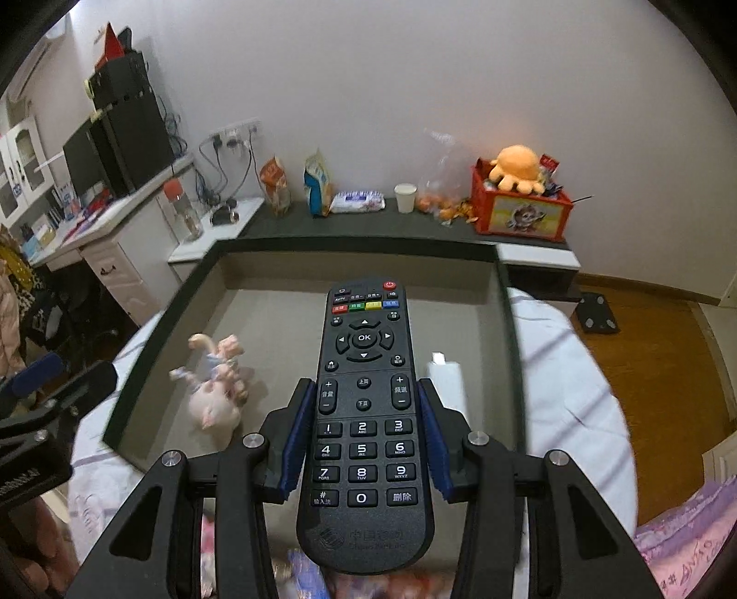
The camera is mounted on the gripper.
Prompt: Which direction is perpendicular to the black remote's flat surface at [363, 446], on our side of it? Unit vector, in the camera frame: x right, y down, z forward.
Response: x=-0.08, y=-0.76, z=-0.64

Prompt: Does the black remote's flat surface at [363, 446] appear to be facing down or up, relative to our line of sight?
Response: up

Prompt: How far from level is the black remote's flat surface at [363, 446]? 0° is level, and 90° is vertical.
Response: 7 degrees

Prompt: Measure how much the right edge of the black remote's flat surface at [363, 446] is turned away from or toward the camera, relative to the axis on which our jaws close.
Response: toward by 6 degrees

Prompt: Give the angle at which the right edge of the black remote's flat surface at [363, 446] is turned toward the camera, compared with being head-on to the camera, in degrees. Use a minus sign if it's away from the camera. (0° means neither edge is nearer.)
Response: 6

